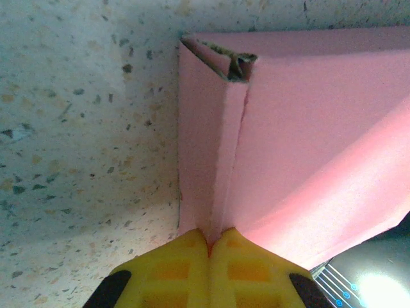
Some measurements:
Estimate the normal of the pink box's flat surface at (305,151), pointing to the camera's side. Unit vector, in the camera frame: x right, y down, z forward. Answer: (0.43, 0.61, -0.66)
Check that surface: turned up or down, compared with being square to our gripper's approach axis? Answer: Down
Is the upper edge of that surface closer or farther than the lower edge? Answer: Closer
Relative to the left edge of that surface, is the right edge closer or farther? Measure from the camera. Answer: Farther
